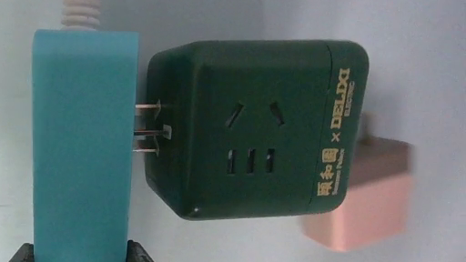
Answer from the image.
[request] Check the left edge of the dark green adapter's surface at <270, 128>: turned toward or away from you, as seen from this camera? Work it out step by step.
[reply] Normal (right, down, forward): x=0.46, y=0.09, z=-0.88
Result: Toward.
